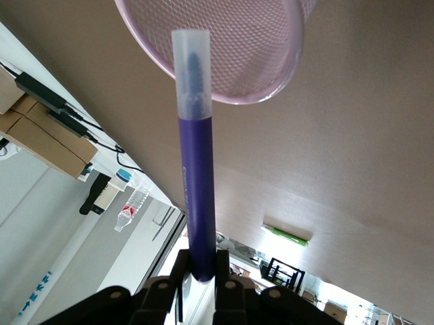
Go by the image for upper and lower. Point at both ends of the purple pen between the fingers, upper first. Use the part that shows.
(190, 29) and (204, 282)
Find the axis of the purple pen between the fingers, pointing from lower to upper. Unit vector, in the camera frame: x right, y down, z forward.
x=-0.02, y=-0.93, z=-0.37
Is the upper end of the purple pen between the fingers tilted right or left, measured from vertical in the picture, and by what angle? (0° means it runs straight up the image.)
Left by 3 deg
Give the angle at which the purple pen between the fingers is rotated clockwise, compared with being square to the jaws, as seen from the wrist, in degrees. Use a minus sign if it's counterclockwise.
0
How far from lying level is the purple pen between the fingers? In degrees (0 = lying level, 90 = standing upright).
38 deg
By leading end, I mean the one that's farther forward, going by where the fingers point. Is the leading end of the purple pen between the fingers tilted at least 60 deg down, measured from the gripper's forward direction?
Yes
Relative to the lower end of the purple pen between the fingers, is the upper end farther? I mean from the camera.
No
